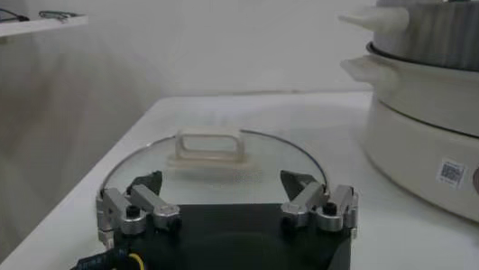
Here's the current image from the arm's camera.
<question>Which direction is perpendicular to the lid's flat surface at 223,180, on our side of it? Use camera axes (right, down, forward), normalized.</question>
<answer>[-0.04, -0.90, -0.44]</answer>
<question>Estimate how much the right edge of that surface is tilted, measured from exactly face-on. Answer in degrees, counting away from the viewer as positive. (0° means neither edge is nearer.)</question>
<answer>-6</answer>
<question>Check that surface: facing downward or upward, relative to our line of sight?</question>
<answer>Up.</answer>
